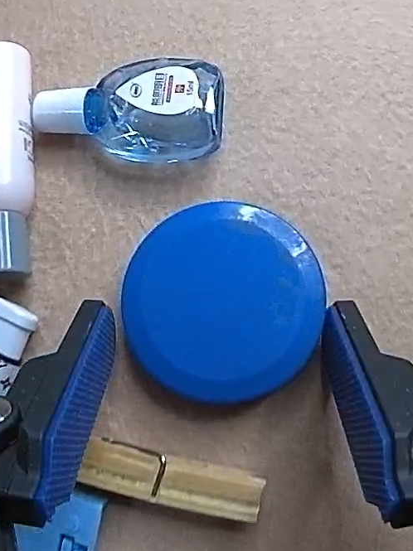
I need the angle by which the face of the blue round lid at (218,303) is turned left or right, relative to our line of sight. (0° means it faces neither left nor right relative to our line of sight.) Left by 4°
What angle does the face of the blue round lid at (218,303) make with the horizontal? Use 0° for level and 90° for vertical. 3°
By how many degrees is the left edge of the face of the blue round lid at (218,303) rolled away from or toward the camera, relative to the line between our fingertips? Away from the camera by 4°
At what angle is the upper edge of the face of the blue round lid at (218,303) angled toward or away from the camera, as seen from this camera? Away from the camera by 5°
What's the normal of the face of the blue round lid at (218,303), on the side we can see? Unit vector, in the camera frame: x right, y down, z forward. (-0.09, -0.15, -0.98)
